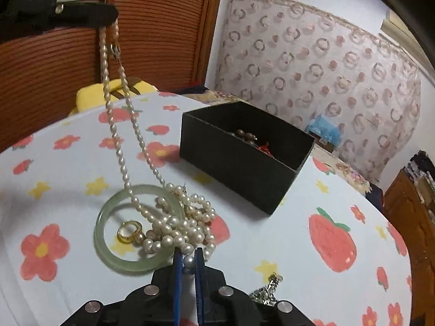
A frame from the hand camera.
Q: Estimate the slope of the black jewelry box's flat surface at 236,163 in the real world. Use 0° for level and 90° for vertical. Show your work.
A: Normal (right, down, forward): x=-0.58, y=0.37, z=-0.73
Up: x=0.21, y=-0.81, z=-0.55
Result: 89°
